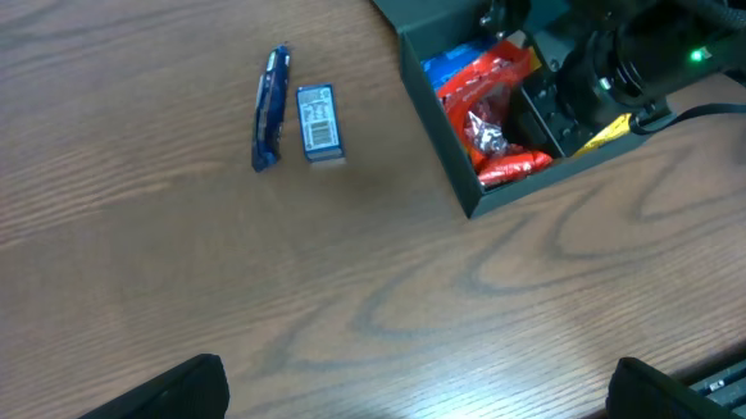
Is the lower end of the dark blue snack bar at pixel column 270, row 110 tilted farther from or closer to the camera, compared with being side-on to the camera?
closer

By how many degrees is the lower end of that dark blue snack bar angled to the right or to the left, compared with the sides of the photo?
left by 8°

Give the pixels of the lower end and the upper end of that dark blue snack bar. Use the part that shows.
column 262, row 172 and column 279, row 44

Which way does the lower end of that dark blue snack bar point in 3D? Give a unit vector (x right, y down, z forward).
(-0.06, 0.96, -0.26)

